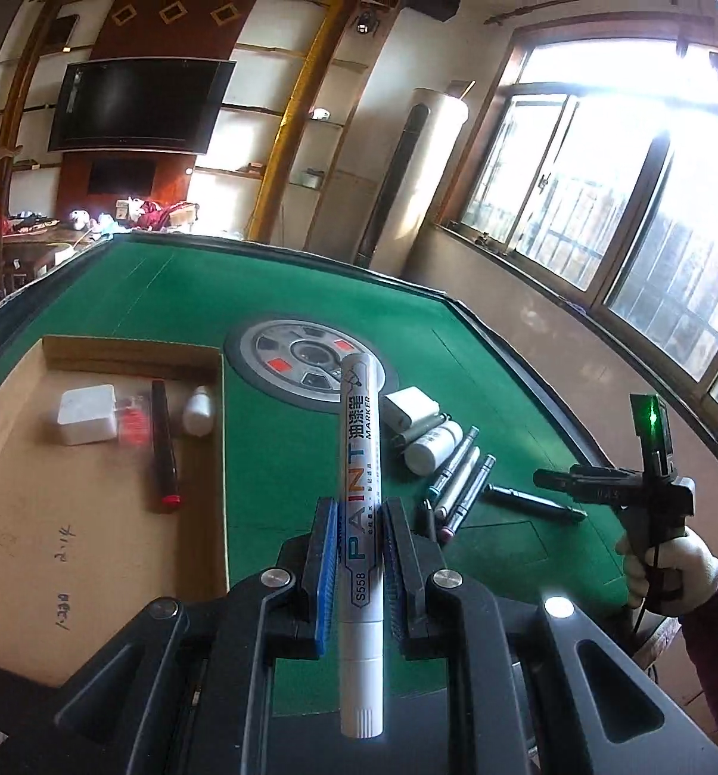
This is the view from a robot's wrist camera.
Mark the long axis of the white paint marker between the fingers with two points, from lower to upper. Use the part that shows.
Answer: (x=359, y=738) and (x=360, y=350)
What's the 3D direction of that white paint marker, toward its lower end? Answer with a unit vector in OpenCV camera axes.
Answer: x=0.00, y=0.88, z=-0.48
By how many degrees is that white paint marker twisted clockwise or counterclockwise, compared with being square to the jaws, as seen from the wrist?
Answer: 0°
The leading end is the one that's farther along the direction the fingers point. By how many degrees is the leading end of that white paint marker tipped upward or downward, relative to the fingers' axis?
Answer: 50° up
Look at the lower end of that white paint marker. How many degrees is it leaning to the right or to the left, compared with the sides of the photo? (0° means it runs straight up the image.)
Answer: 0°
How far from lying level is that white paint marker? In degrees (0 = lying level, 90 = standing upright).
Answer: 28°
